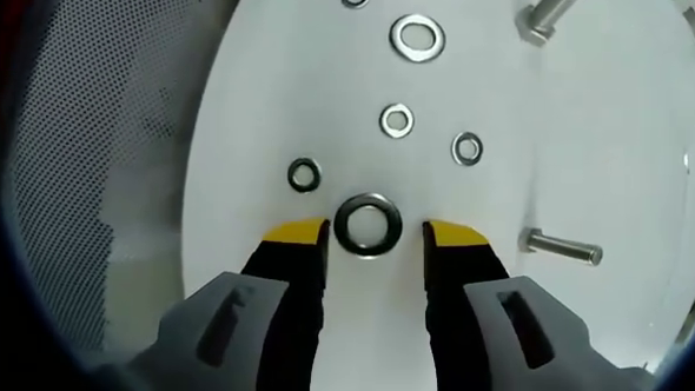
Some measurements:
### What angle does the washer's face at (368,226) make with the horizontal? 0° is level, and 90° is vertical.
0 degrees.

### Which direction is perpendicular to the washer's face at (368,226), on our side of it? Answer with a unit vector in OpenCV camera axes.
x=-0.10, y=0.05, z=-0.99

